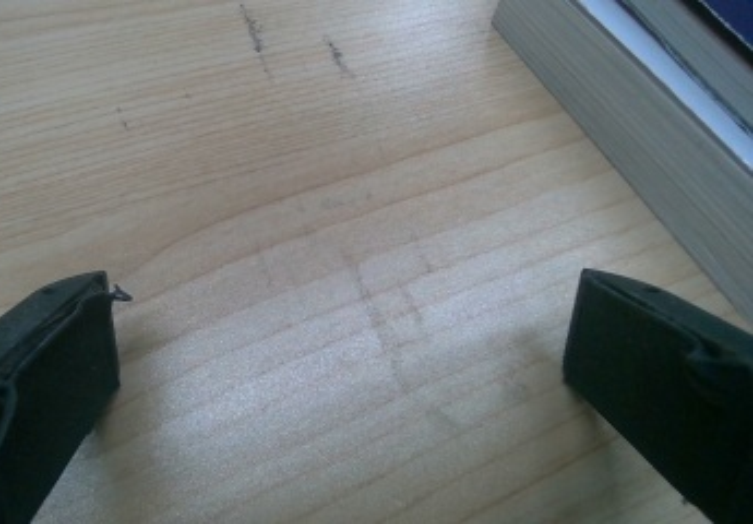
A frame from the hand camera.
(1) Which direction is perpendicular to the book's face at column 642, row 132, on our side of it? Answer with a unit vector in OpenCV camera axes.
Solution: (-0.89, 0.31, -0.34)
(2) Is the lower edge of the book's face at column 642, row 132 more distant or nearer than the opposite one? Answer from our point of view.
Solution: more distant
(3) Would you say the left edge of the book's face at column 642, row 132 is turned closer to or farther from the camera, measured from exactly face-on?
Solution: farther from the camera
